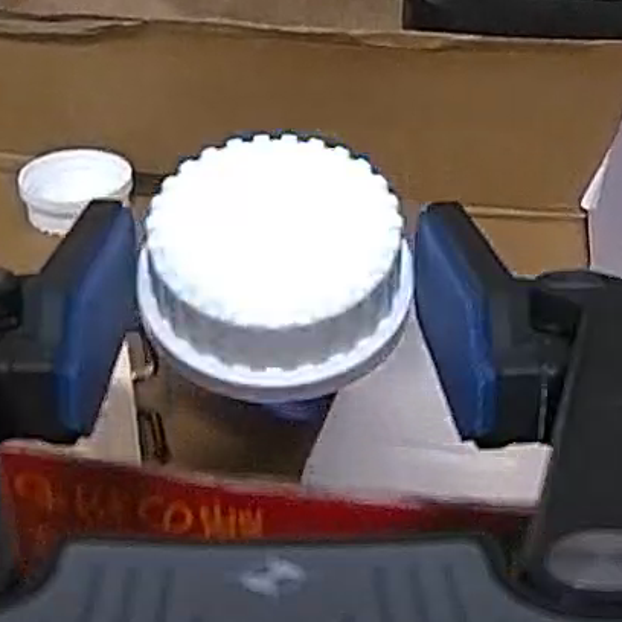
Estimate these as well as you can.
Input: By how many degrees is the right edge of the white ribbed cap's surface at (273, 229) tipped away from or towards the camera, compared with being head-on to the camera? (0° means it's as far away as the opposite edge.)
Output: 2° away from the camera.
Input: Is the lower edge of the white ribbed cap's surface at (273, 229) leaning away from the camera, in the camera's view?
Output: No.
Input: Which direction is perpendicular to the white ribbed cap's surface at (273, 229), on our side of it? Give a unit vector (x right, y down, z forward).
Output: [0.05, -0.60, -0.80]
